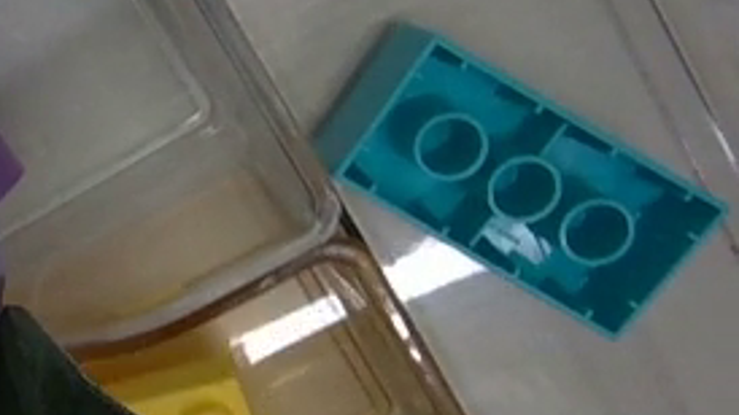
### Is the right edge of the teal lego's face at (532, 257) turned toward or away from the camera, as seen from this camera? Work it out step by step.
Normal (right, down, forward): [0.25, 0.25, -0.94]
Result: Away from the camera.

